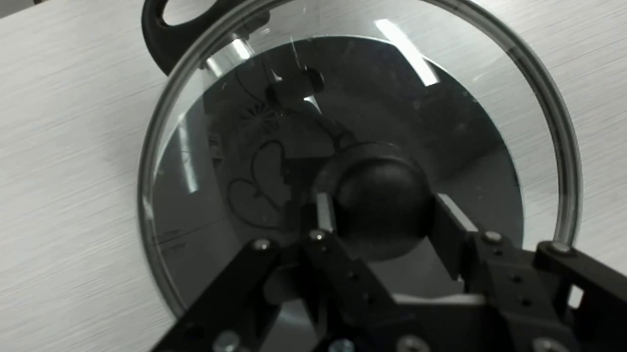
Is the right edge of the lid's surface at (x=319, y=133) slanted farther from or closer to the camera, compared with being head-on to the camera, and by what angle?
farther from the camera by 3°

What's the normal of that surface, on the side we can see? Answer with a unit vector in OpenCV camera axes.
[0.04, 0.04, -1.00]

